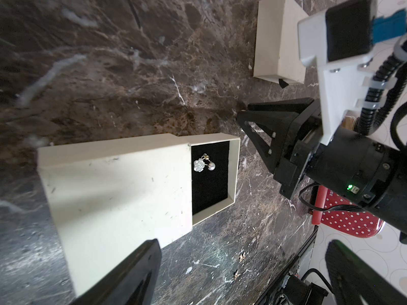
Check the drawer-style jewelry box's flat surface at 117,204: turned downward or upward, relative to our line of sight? Down
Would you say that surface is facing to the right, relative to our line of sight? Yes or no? Yes
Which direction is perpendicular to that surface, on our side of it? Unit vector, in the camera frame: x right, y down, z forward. [0.59, 0.25, -0.77]
